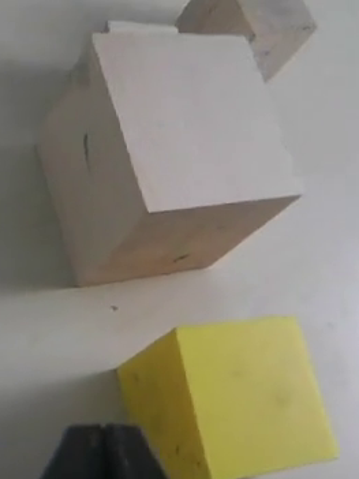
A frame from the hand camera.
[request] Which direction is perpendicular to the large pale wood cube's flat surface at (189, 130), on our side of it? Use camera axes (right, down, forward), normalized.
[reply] x=0.46, y=-0.41, z=-0.79
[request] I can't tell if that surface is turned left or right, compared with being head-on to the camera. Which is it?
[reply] right
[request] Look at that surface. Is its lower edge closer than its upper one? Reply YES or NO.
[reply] YES
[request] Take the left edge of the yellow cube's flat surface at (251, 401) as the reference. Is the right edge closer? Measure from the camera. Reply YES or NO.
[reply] NO
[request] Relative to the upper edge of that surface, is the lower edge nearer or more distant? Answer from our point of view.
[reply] nearer
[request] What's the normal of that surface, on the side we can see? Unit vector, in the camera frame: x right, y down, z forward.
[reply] x=0.47, y=-0.42, z=-0.78
